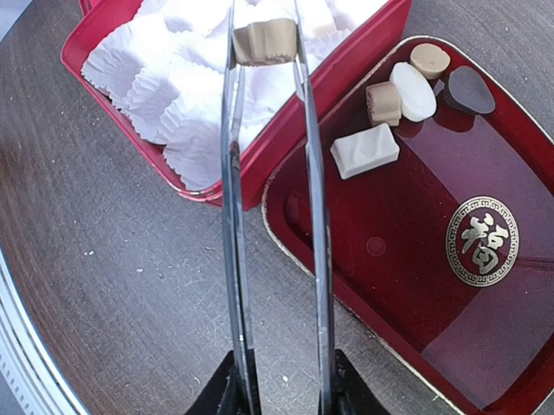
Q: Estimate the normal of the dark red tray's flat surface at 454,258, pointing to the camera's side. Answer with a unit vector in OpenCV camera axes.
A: [-0.18, -0.10, -0.98]
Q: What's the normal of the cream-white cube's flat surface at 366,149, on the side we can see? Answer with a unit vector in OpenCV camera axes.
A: [-0.14, -0.04, -0.99]
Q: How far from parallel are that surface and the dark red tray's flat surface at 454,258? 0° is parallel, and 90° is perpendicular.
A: 4 degrees
